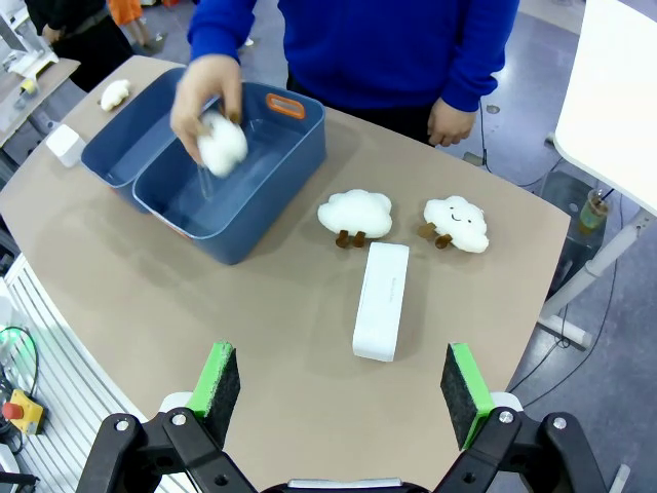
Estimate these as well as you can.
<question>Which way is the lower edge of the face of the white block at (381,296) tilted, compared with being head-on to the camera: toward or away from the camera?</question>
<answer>Toward the camera</answer>
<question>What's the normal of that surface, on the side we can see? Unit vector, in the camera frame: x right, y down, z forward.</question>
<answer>x=-0.14, y=-0.46, z=-0.88</answer>
